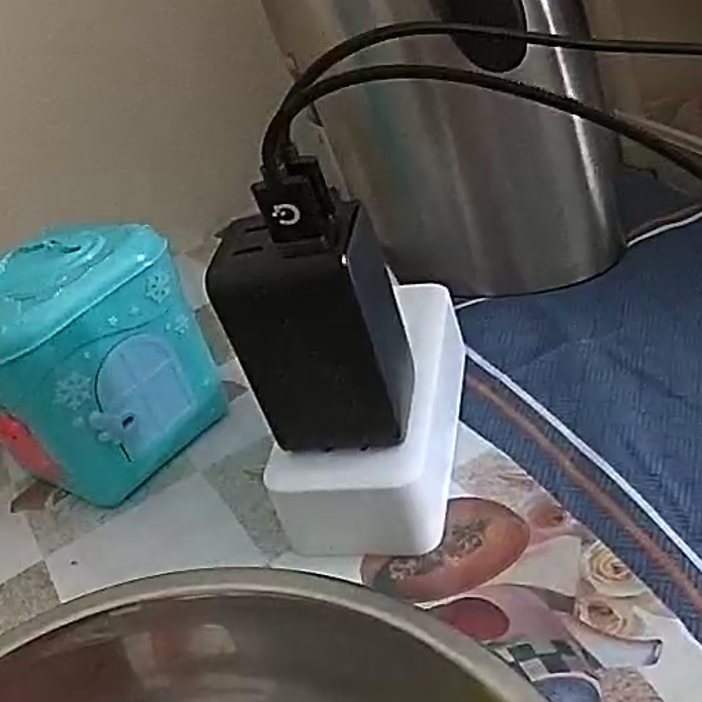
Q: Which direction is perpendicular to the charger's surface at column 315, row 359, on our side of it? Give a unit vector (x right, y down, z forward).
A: x=-0.10, y=0.58, z=-0.81
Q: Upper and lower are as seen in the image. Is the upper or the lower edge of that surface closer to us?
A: Upper.
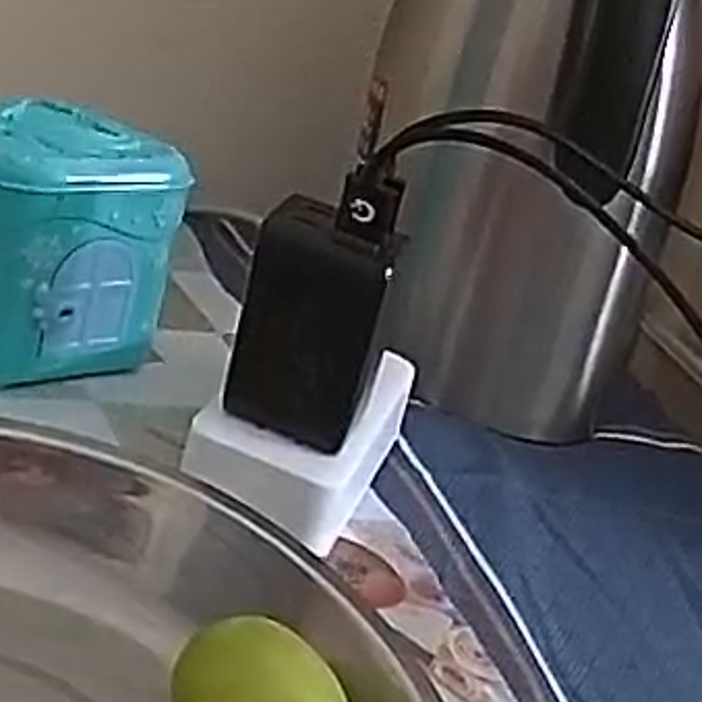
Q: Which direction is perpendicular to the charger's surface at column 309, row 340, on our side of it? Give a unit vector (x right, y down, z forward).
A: x=-0.20, y=0.34, z=-0.92
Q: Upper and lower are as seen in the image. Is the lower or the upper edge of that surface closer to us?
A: Upper.
